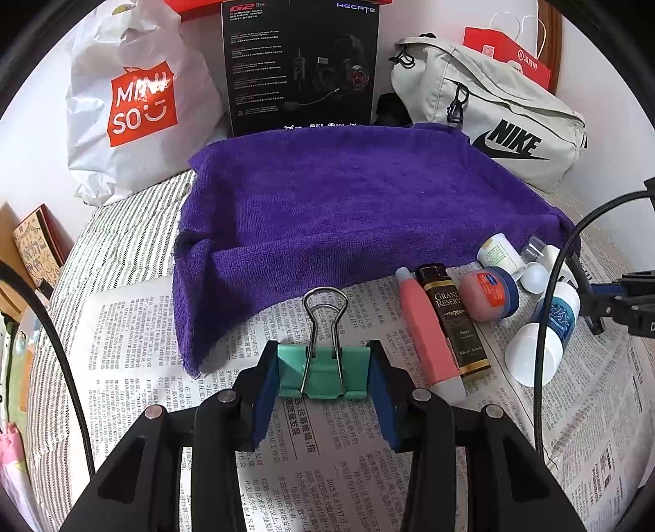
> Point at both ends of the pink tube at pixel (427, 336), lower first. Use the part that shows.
(450, 406) and (399, 268)
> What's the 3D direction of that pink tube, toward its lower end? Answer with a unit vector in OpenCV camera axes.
x=0.16, y=0.73, z=-0.67
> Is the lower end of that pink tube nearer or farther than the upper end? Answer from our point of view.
nearer
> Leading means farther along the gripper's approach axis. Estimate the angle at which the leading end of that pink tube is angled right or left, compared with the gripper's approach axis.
10 degrees left
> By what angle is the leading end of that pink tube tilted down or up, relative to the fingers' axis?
36 degrees up
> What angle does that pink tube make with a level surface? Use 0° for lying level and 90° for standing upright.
1 degree
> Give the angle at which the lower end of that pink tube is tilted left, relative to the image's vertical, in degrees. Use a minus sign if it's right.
-20
